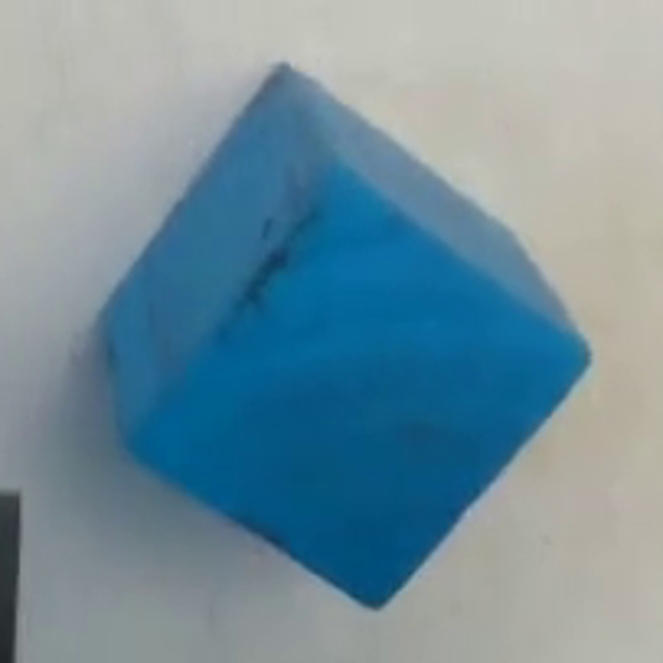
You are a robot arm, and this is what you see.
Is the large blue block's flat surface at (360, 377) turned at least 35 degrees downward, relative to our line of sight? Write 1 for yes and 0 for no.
0
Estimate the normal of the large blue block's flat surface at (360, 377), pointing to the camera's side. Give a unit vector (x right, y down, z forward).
x=0.12, y=0.34, z=-0.93
